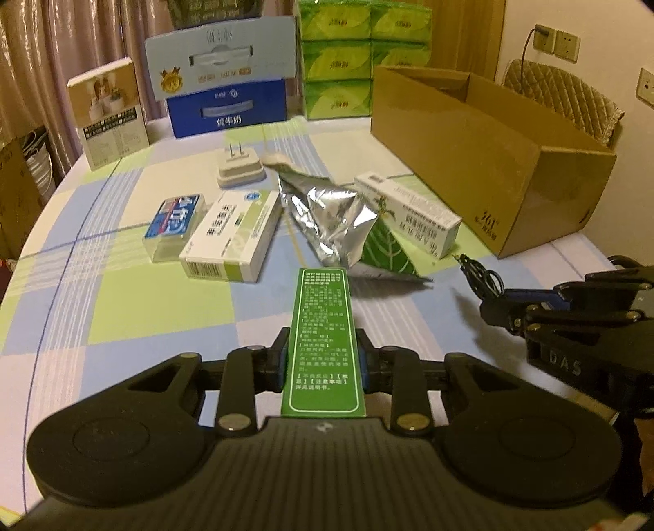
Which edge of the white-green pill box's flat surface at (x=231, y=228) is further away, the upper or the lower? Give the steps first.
Normal (right, down, forward): (0.01, -0.72, -0.69)
Result: upper
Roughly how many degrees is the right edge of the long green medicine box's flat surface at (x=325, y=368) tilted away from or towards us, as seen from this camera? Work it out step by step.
Normal (right, down, forward): (-0.02, -0.85, -0.52)
Result: towards by 2 degrees
